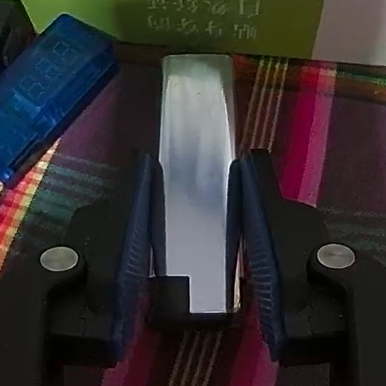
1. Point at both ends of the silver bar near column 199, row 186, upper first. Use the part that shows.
column 197, row 55 and column 201, row 317
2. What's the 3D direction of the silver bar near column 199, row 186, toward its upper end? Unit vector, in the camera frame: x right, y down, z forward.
x=-0.01, y=-0.95, z=0.30
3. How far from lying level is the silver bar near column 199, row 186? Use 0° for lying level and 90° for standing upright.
4°
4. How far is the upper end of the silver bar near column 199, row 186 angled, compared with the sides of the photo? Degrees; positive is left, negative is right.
1
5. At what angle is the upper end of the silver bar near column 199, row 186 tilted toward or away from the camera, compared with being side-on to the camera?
19° away
